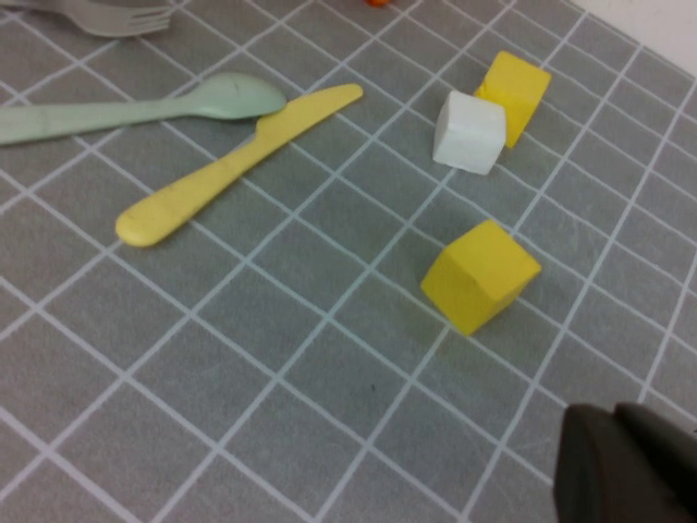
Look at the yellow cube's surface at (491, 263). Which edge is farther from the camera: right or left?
Right
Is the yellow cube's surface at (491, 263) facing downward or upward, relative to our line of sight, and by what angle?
Up by 35 deg
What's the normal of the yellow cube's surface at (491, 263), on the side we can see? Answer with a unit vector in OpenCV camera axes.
(0.23, -0.53, -0.81)
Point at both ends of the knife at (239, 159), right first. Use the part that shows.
(355, 78) and (122, 240)
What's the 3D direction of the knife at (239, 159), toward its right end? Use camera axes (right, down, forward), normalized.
(0.56, -0.55, 0.62)
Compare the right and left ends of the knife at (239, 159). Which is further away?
Right
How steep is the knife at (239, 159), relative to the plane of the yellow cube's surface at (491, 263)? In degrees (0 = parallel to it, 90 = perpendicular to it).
4 deg
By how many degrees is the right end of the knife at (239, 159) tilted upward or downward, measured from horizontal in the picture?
Up by 35 deg
